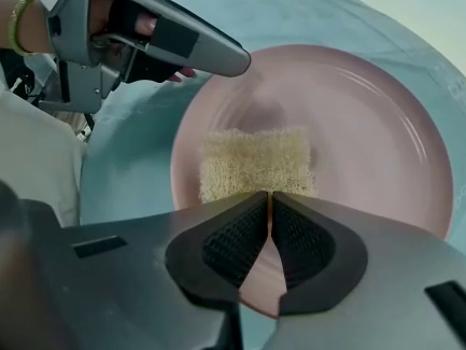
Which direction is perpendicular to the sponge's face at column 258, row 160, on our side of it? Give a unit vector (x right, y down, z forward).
[-0.23, -0.01, -0.97]

